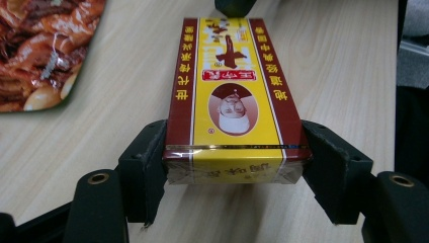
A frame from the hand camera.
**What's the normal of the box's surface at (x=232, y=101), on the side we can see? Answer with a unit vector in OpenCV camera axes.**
(0.02, -0.65, -0.76)

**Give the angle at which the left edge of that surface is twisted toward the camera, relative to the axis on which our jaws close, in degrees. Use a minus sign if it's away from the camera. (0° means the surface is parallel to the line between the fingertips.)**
1

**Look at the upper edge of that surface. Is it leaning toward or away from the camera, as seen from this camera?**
away from the camera

